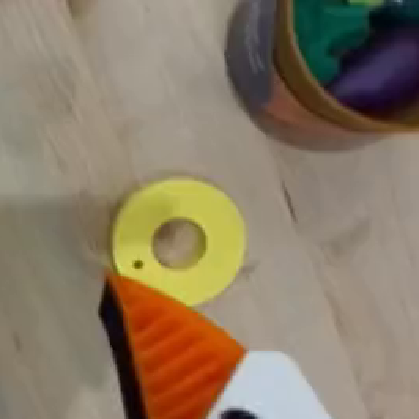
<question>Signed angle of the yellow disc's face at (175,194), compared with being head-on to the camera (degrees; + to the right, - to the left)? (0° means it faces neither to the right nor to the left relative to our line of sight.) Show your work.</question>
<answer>Normal (right, down, forward): x=0.36, y=0.01, z=-0.93
Result: 18</answer>
